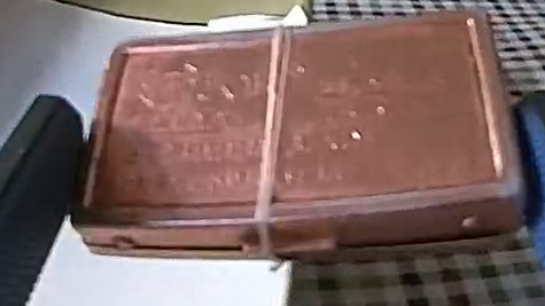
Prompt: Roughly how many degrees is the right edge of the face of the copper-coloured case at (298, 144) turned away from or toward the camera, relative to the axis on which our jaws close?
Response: Toward by 8°

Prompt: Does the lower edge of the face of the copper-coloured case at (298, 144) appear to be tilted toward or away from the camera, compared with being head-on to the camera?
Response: Toward

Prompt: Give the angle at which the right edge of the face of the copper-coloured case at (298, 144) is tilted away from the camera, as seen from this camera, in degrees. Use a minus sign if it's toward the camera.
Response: -8

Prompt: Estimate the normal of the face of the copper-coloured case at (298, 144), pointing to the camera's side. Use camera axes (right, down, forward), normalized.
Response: x=-0.15, y=-0.44, z=-0.88

